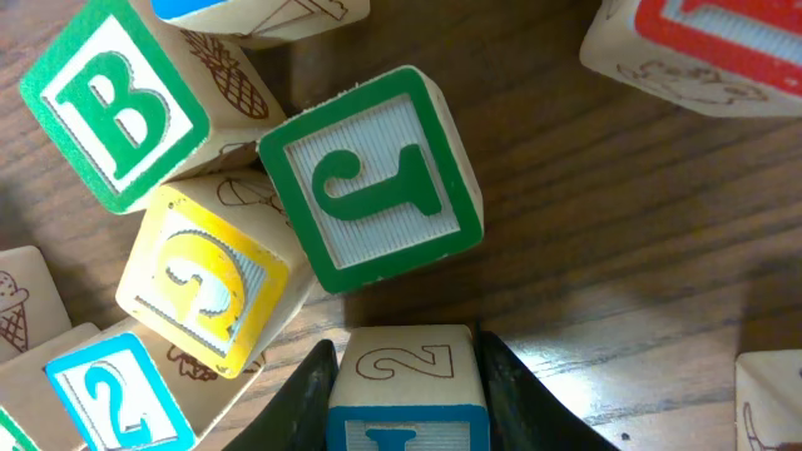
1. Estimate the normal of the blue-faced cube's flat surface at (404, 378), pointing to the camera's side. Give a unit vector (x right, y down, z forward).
[-0.04, -0.96, -0.28]
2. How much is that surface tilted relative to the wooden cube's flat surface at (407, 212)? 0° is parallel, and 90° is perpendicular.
86°
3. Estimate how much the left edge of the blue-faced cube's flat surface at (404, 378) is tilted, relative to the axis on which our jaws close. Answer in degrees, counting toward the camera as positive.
-3
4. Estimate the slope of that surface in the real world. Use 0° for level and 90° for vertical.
87°
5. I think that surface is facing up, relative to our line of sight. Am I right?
yes
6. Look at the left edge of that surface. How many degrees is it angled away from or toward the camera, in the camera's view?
away by 4°
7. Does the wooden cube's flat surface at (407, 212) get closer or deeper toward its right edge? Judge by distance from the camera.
closer
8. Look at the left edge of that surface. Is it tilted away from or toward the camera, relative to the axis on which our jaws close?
away
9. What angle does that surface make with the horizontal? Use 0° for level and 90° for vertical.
1°
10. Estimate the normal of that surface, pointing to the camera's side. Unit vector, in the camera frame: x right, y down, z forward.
[-0.19, 0.23, -0.95]
